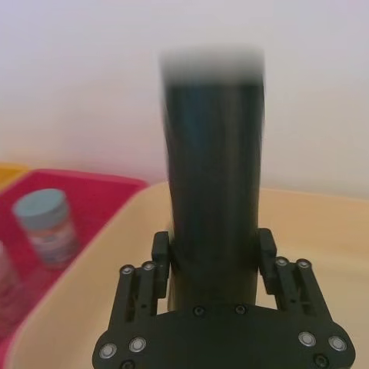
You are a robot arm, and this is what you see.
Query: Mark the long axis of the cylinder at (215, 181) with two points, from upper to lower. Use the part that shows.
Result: (217, 50) and (213, 310)
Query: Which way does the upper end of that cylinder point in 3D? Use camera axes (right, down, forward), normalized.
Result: [-0.03, -0.91, -0.41]
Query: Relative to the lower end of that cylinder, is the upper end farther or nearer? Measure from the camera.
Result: Nearer.
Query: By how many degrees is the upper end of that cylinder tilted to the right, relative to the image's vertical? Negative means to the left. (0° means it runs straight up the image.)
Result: 1
